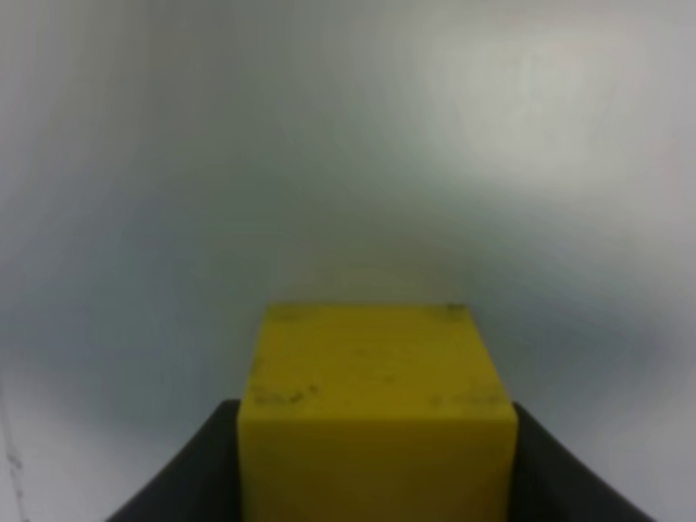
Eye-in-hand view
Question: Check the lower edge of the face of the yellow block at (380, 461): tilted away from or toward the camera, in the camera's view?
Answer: Away.

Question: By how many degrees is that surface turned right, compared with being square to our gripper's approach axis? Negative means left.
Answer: 3

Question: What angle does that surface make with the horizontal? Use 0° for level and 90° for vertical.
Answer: 7°.

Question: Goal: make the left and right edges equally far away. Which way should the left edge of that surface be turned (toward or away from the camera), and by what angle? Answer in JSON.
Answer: {"turn": "away", "degrees": 7}

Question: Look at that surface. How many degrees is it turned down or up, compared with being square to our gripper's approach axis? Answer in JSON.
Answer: {"direction": "up", "degrees": 6}

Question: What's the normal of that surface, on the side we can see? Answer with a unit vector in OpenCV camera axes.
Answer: [0.05, 0.29, -0.96]

